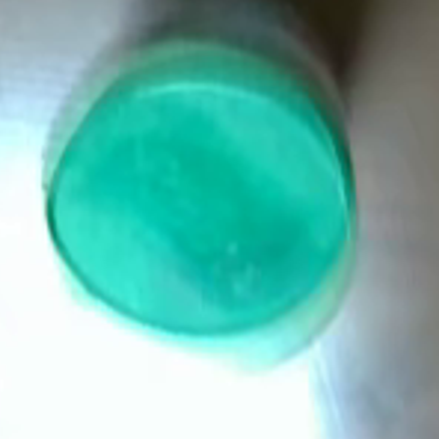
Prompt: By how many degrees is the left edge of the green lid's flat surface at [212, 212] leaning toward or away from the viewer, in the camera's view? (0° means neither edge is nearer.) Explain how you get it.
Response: Normal (right, down, forward): [-0.01, 0.31, -0.95]
Result: 1 deg away from the viewer

